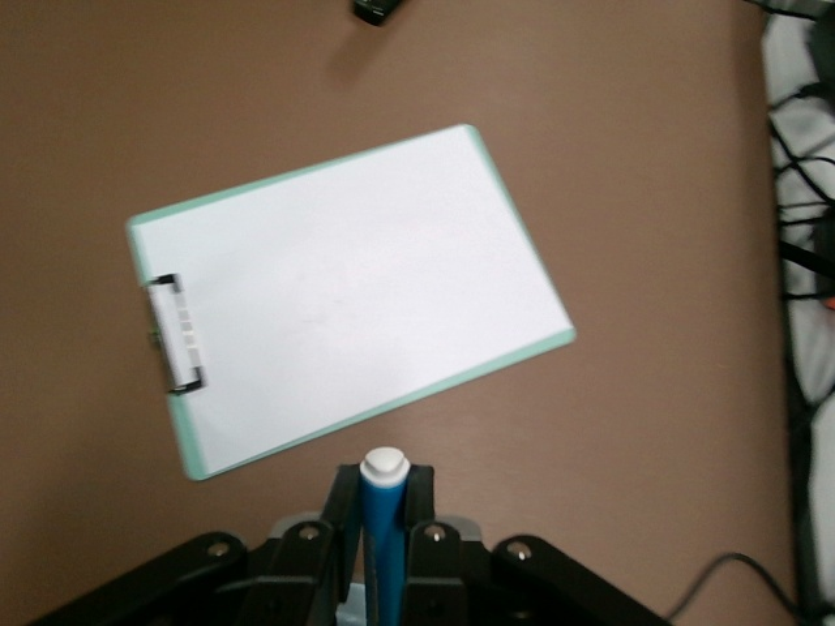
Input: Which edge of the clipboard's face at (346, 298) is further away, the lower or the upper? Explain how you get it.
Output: Normal (right, down, forward): x=0.07, y=-0.33, z=-0.94
Result: Upper.
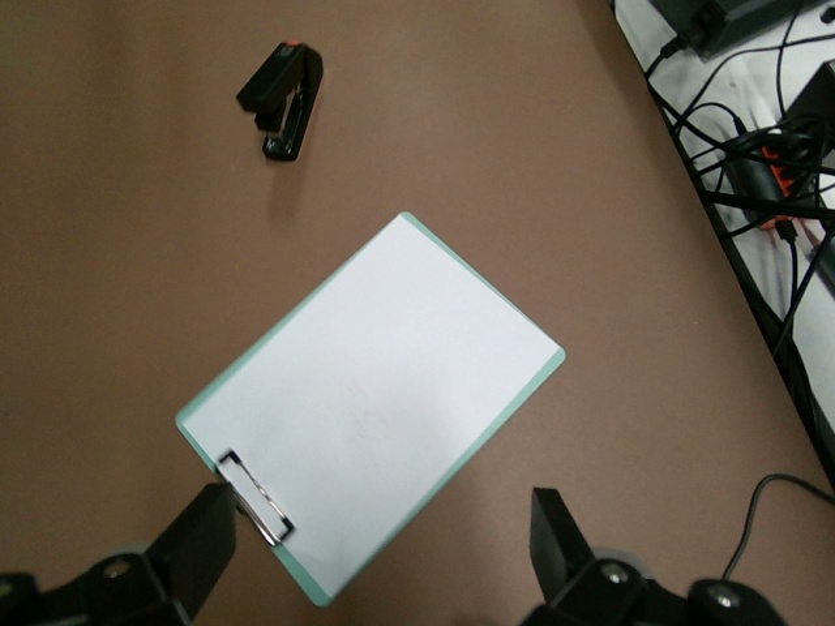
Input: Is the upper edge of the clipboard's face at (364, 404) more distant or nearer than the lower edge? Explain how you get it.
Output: Normal (right, down, forward): x=-0.09, y=-0.32, z=-0.94
Result: More distant.
